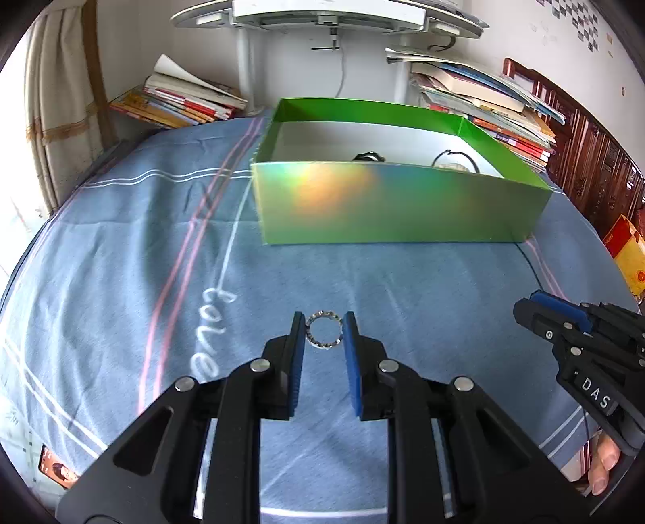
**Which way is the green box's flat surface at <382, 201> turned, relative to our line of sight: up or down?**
down

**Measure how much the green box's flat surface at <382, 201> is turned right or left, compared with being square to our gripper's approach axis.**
3 deg right

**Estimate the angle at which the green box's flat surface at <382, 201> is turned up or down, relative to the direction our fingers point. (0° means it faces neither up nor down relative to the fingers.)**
33 deg down

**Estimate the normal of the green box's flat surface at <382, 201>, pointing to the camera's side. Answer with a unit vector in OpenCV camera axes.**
(0.06, 0.77, -0.64)

